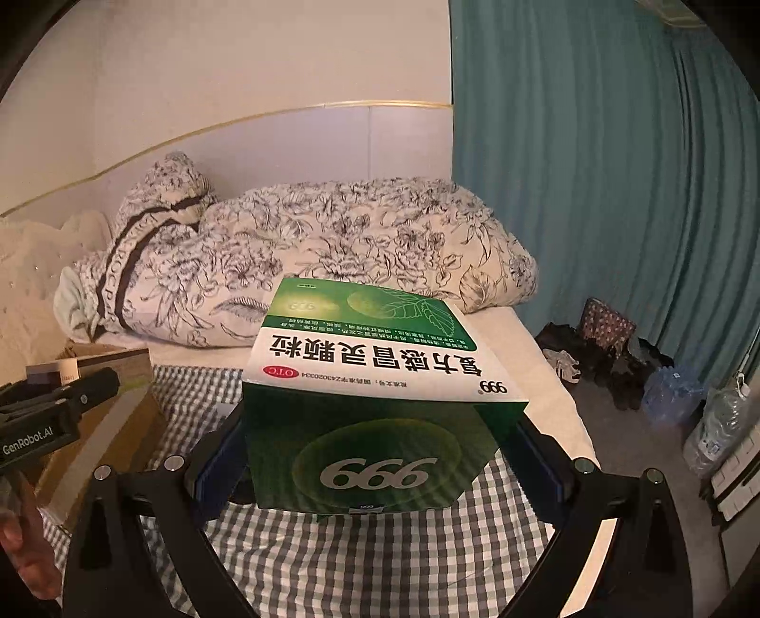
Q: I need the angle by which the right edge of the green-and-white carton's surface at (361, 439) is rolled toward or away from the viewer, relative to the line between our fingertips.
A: away by 8°
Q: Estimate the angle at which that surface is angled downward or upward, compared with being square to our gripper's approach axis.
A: down by 12°
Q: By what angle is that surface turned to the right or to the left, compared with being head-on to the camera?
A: right by 8°
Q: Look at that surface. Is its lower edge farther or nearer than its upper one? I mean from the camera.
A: farther
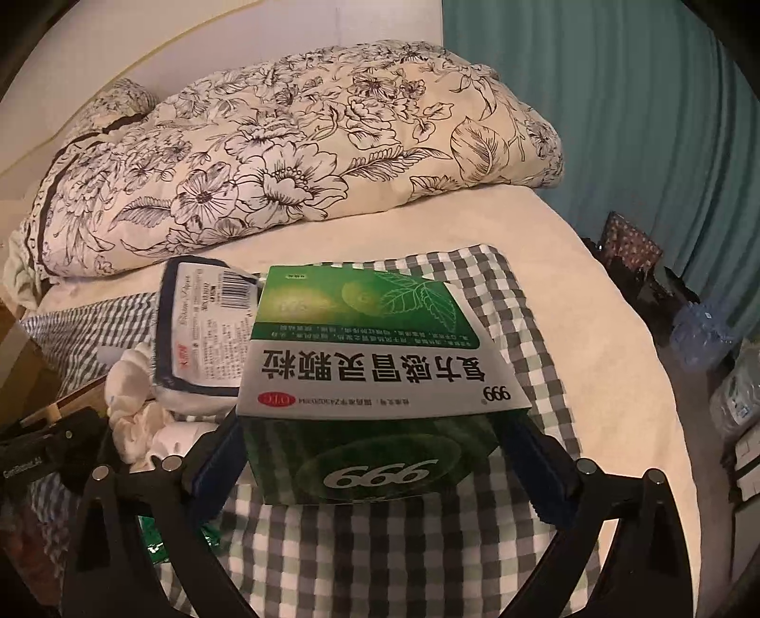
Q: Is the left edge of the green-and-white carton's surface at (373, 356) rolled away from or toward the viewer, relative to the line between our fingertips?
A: toward
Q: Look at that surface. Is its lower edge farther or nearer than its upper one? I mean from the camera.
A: nearer
